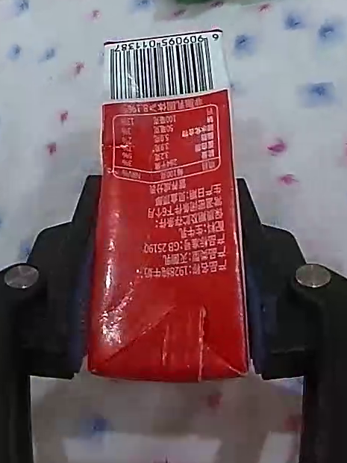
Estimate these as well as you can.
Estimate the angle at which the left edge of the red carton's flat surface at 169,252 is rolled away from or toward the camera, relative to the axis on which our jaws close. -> 7° away from the camera
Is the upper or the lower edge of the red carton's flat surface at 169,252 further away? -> The upper edge
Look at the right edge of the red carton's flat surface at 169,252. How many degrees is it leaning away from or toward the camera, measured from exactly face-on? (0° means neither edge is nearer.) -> 7° toward the camera
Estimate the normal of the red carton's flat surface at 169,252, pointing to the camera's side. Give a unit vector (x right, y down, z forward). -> x=-0.10, y=-0.38, z=-0.92
